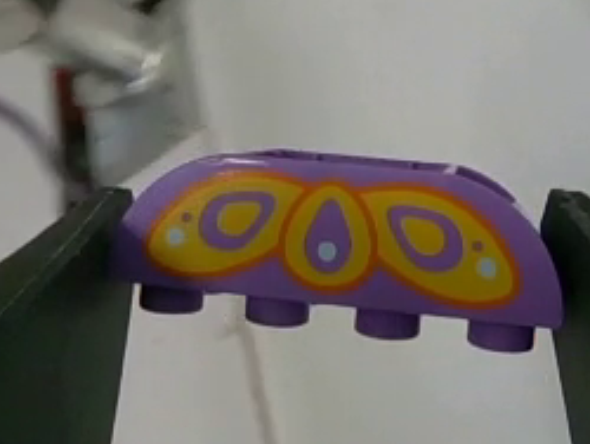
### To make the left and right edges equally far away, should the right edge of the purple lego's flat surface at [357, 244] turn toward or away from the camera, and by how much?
turn it away from the camera by 6°

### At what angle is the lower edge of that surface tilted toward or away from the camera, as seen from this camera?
toward the camera by 2°

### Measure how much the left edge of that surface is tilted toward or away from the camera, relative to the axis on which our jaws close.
away from the camera by 6°

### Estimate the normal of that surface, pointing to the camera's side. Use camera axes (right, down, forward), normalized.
(-0.17, -0.05, -0.98)

